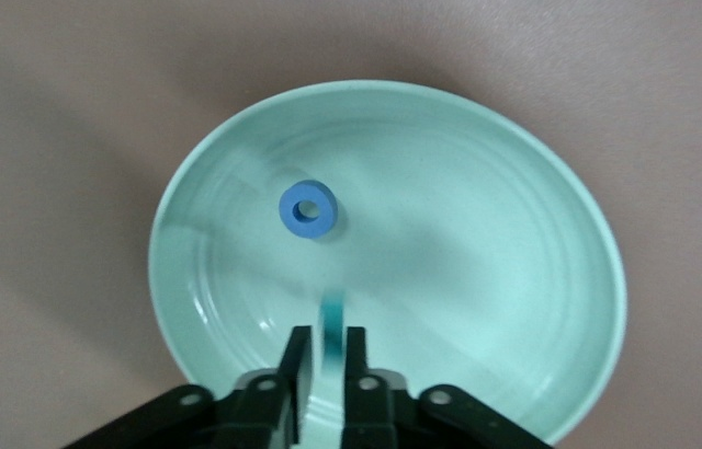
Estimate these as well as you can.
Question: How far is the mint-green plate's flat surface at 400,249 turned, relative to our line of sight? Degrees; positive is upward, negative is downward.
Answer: -28

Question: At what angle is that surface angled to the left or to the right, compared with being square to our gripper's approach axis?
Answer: 9 degrees to the left.

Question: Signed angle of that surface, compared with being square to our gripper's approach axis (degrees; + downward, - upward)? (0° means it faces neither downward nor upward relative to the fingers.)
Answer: 15

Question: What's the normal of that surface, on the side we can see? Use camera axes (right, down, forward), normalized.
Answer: (-0.16, 0.42, -0.89)

